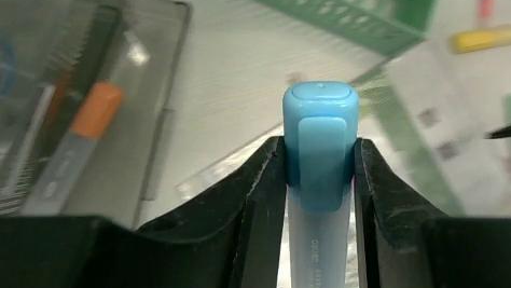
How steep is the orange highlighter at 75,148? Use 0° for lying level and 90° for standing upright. 1 deg.
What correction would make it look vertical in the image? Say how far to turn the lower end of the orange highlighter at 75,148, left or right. Turn it right by 31 deg.
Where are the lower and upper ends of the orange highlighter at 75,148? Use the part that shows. 34,218 and 113,85
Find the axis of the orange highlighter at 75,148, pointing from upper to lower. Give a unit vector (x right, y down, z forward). (-0.44, 0.90, -0.04)
